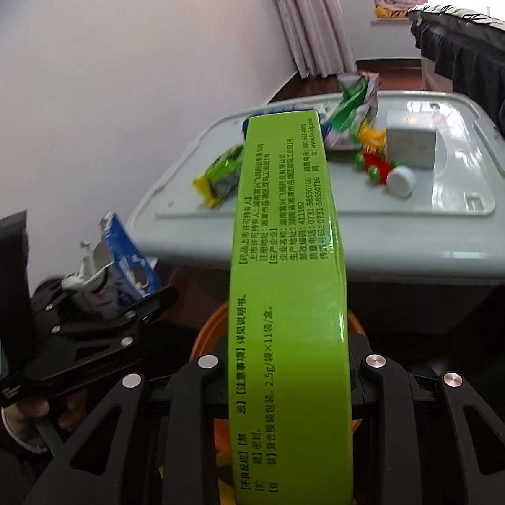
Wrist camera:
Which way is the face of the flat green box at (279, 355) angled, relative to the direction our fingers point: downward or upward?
up
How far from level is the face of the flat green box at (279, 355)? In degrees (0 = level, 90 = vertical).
18°
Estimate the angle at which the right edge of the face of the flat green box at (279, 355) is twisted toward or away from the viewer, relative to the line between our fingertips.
5° toward
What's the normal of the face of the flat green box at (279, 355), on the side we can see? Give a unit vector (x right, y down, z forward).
(-0.23, -0.40, -0.89)
